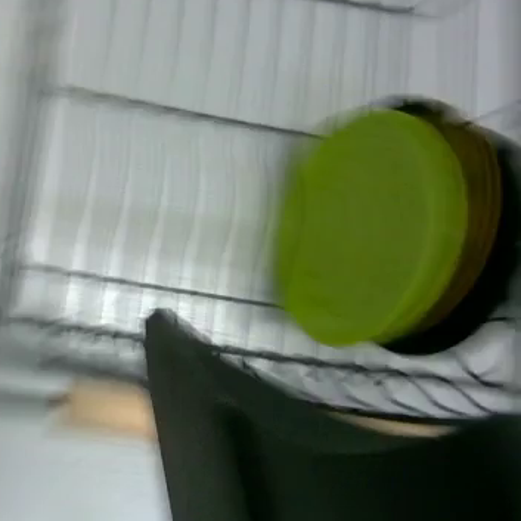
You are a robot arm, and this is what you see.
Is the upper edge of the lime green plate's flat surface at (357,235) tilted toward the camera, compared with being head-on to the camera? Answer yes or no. No
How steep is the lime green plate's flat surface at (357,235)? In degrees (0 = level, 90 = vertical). 83 deg
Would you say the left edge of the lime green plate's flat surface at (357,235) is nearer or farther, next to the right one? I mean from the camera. Farther
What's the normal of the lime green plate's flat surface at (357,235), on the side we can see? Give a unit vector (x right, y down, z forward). (-0.84, -0.11, -0.53)
